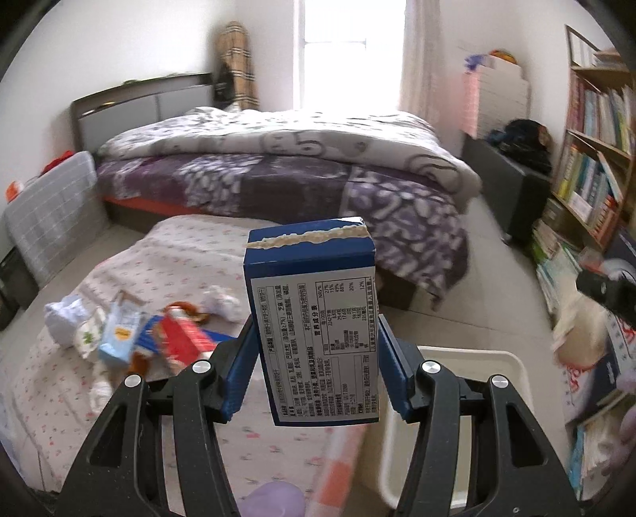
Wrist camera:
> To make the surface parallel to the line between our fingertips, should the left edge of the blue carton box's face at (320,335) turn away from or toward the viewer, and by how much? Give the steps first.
Normal (right, down, forward): (-0.04, 0.08, -1.00)
Line between the fingertips: (1.00, 0.01, 0.01)
Result: turn it toward the viewer by 3°
